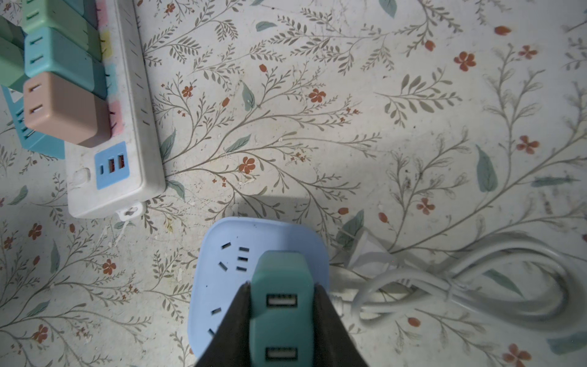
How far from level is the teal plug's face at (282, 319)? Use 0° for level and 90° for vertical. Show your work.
Normal (right, down, forward): x=0.06, y=-0.17, z=-0.98
Up: x=-0.12, y=-0.18, z=-0.98
Result: 11°
